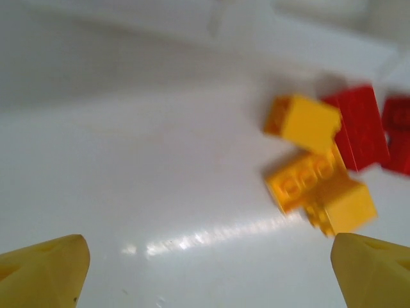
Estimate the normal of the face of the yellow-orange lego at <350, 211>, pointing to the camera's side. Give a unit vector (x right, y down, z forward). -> [0.18, 0.16, -0.97]
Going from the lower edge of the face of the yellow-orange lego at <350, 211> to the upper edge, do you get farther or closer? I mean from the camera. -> closer
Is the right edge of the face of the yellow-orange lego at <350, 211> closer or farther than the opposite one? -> farther
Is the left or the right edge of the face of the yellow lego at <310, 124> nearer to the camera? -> the left edge
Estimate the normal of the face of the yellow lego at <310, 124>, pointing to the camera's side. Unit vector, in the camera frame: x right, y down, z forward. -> [0.17, 0.17, -0.97]
